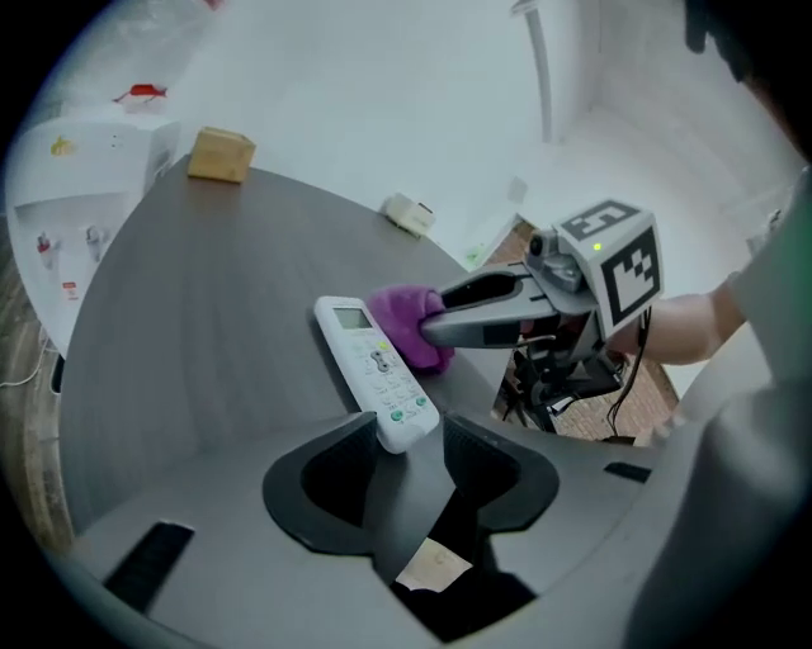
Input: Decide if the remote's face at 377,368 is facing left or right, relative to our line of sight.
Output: right
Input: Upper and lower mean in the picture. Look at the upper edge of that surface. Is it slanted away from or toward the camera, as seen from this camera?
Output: away
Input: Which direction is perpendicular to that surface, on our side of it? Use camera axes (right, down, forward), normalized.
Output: [0.52, -0.66, -0.55]
